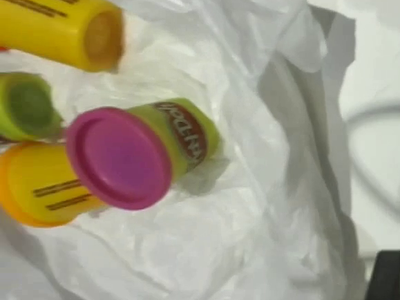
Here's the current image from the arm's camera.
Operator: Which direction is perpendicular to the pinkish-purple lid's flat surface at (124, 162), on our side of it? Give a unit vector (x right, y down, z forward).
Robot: x=-0.58, y=0.28, z=-0.77
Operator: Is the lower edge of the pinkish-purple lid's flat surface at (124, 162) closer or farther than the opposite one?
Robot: Farther.
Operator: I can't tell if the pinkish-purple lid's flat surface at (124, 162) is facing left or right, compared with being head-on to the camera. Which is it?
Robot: Left.
